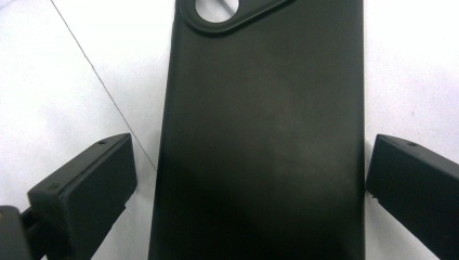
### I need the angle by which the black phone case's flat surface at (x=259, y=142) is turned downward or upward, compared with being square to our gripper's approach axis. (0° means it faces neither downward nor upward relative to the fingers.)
24 deg up

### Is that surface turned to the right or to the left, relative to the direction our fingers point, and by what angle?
2 deg left

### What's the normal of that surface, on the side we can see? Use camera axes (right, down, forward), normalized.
x=-0.02, y=-0.10, z=-0.99

